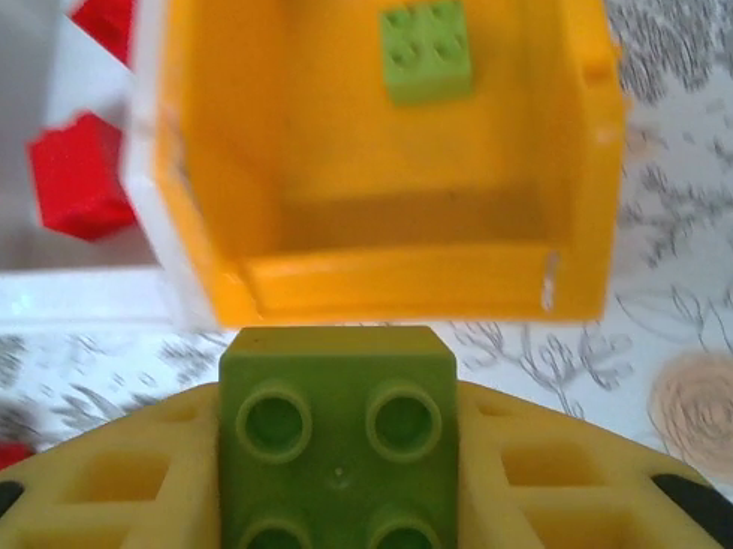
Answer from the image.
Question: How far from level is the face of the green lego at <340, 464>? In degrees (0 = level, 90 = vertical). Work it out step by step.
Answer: Normal (right, down, forward): [0.03, 0.11, -0.99]
Up: [-0.20, -0.11, -0.97]
Result: 18°.

